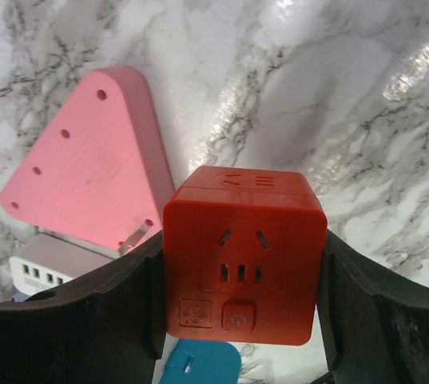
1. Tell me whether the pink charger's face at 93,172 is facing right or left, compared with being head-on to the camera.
left
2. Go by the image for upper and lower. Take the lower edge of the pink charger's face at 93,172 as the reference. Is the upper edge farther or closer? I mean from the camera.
closer
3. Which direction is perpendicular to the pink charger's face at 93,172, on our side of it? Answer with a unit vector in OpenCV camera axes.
x=-0.29, y=0.46, z=-0.84
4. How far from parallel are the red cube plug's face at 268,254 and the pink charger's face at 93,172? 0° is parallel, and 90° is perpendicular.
17 degrees
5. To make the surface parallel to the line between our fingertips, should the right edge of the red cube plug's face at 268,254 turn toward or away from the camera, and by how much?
0 degrees
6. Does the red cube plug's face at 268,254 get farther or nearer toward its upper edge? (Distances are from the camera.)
nearer
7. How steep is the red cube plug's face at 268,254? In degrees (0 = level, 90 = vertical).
17 degrees
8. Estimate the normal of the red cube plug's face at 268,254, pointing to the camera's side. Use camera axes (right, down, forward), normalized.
x=-0.14, y=0.23, z=-0.96
